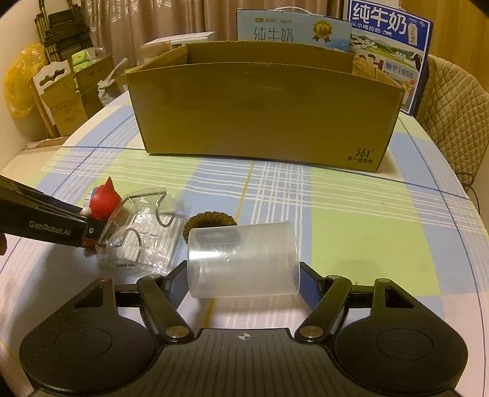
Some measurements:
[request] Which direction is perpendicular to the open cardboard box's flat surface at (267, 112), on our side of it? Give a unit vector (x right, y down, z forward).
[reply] (-0.13, 0.73, -0.67)
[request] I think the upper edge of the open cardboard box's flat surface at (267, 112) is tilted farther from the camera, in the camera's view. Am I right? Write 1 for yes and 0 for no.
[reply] 0
